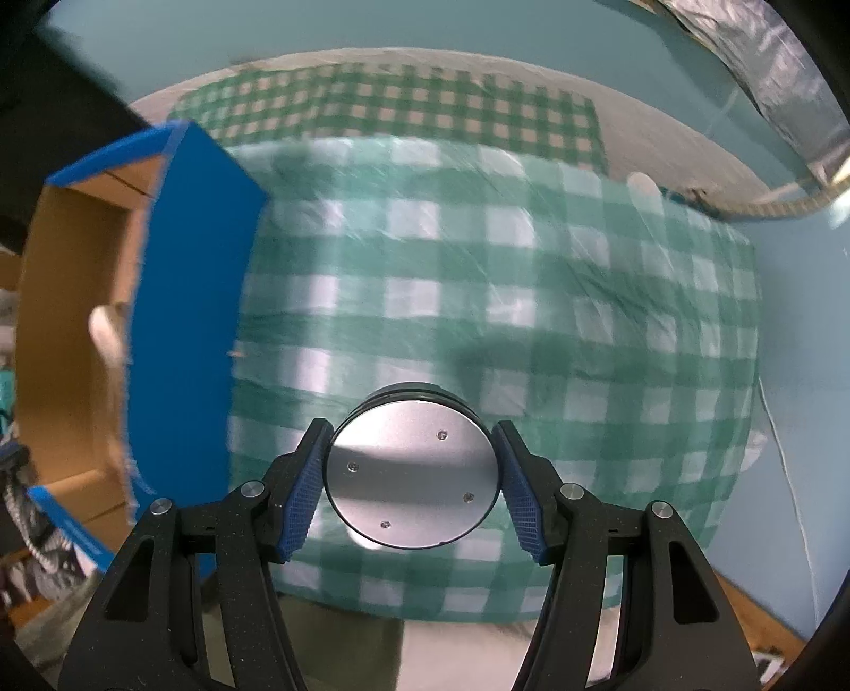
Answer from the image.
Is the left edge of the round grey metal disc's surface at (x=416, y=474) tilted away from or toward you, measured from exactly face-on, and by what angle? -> 0 deg.
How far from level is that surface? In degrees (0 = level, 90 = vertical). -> 3 deg.
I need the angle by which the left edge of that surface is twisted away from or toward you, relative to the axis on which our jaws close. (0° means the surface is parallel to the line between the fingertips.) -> Away by 1 deg.
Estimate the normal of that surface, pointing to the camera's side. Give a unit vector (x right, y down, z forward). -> [0.03, 0.02, -1.00]
